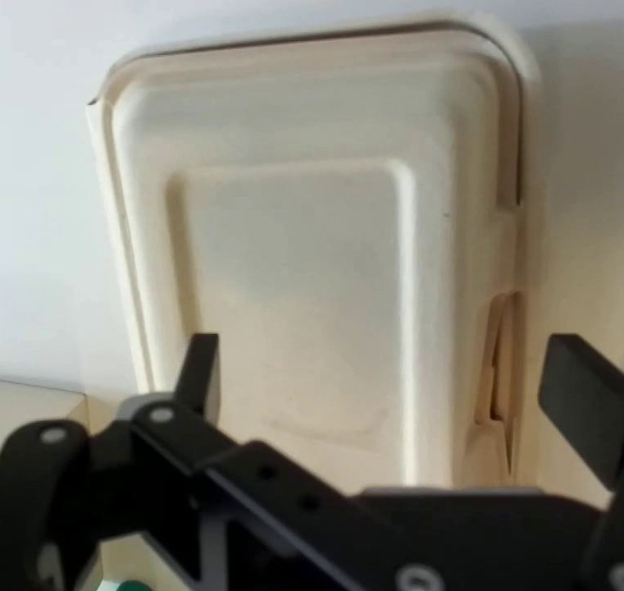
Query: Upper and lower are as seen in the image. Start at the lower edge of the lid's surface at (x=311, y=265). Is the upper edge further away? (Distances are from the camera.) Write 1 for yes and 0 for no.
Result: 0
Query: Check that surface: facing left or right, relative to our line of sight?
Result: left
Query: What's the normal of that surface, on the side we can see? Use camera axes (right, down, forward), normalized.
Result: x=-0.15, y=0.33, z=-0.93
